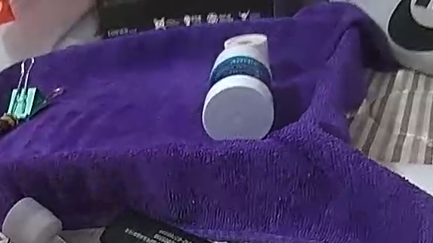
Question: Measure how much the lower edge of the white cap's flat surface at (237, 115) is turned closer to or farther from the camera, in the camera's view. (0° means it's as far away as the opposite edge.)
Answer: farther by 22 degrees

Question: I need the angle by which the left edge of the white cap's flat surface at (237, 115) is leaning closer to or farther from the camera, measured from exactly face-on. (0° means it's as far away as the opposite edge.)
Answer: farther by 5 degrees

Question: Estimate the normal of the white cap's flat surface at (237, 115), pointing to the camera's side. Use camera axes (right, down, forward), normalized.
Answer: [-0.11, 0.39, -0.92]

